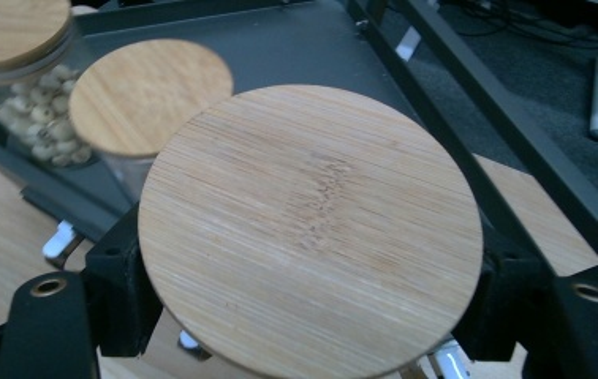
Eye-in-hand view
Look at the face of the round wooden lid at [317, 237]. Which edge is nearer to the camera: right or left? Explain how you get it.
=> Normal (right, down, forward): x=0.09, y=-0.44, z=-0.89
Result: left
